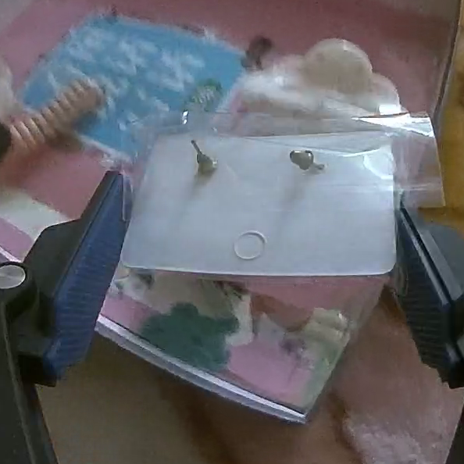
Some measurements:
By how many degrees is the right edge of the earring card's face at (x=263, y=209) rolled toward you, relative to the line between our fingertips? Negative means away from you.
5

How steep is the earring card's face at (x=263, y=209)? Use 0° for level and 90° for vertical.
4 degrees

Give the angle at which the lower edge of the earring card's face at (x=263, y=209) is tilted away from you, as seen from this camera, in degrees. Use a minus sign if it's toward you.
-20

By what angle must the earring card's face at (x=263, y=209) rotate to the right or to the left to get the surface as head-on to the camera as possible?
Turn it 3 degrees right

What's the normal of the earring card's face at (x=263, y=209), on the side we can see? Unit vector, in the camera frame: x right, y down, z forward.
[-0.11, -0.30, -0.95]

